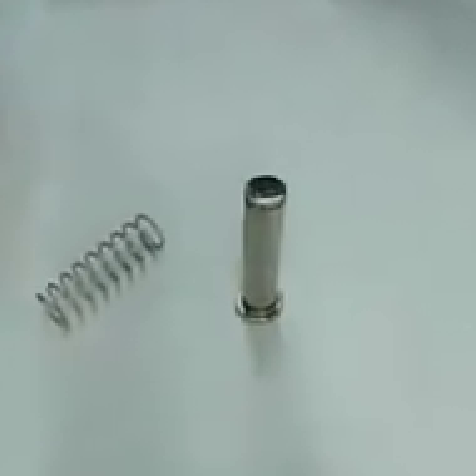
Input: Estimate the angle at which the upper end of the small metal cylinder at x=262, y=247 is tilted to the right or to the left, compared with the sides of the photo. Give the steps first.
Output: Ends: upper x=265, y=176; lower x=258, y=320
Result: 3 degrees right.
